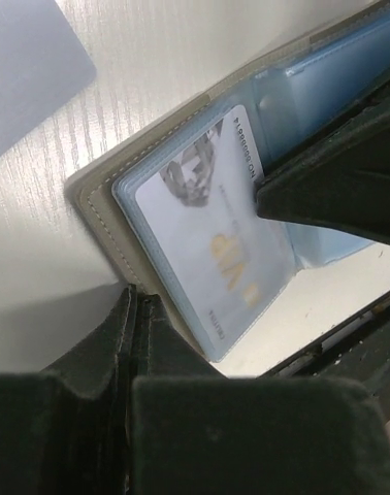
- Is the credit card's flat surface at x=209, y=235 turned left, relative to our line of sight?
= nope
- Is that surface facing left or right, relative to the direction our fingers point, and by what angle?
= 38° right
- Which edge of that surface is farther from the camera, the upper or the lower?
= lower
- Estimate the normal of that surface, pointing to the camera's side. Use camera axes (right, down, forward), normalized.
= [0.62, 0.29, -0.73]
